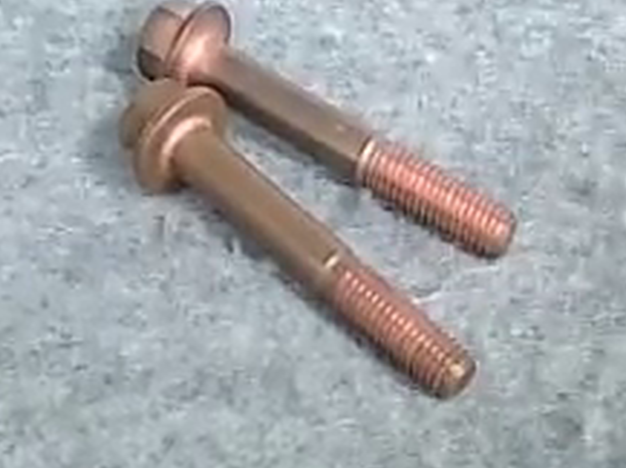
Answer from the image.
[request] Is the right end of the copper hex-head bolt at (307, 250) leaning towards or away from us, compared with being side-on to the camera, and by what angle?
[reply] Towards by 25 degrees
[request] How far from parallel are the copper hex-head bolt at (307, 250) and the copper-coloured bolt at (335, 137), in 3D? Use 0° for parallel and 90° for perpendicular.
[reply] 12 degrees
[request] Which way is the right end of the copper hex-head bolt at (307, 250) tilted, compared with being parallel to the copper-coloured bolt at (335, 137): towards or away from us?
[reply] Towards
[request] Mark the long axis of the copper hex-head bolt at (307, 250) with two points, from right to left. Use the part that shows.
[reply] (464, 387) and (134, 99)
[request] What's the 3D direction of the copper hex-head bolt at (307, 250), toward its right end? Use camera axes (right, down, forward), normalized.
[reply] x=0.70, y=0.58, z=-0.41
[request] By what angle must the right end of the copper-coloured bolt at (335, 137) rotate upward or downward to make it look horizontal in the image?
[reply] Turn it up by 32 degrees
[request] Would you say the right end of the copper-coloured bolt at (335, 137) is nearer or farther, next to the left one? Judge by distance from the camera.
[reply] Nearer
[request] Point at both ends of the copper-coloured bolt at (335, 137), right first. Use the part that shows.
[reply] (508, 245) and (146, 19)
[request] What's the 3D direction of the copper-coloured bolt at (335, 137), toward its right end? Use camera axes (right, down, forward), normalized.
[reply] x=0.83, y=0.49, z=-0.28
